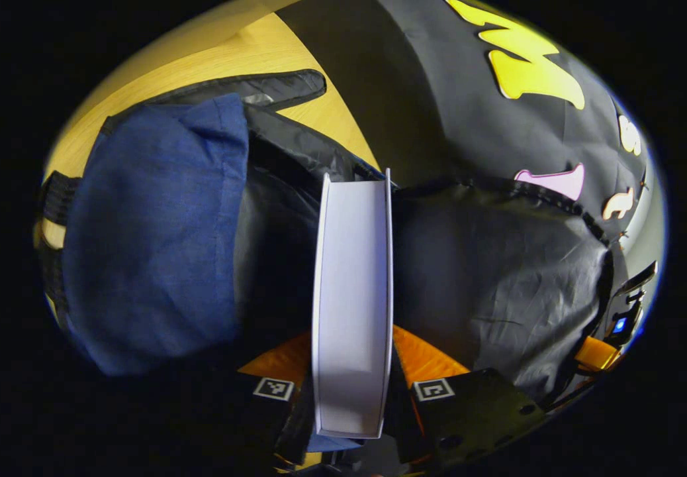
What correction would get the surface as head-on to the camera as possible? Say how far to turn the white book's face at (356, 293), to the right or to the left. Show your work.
Normal (right, down, forward): (-0.08, -0.33, -0.94)
Result: Turn it 1° right
